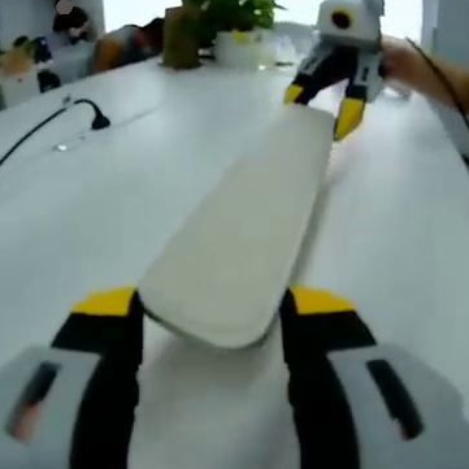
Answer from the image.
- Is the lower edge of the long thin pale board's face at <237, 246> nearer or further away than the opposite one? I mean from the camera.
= Nearer.
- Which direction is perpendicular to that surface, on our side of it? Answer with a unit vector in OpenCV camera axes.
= x=0.07, y=-0.68, z=-0.73
